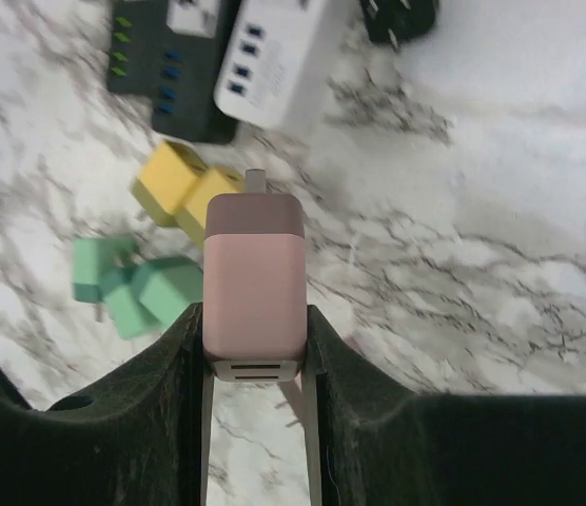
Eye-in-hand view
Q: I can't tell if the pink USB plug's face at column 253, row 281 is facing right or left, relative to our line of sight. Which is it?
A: left
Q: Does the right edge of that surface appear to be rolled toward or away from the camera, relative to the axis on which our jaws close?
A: toward
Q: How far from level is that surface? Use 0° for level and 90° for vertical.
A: 22°
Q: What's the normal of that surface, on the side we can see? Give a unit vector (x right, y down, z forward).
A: (-0.12, -0.03, -0.99)
